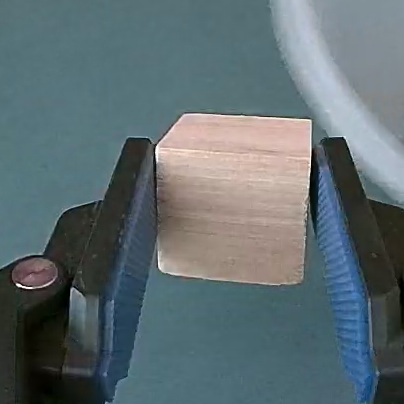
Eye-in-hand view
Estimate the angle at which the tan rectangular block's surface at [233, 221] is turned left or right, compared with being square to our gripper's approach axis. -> left by 11 deg
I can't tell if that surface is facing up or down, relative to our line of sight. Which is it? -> down
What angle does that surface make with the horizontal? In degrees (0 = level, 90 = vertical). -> 64 deg
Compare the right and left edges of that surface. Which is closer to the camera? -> the right edge
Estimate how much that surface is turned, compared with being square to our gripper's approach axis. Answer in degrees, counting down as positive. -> 2
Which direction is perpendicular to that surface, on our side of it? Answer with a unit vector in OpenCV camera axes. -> [-0.24, 0.57, -0.79]
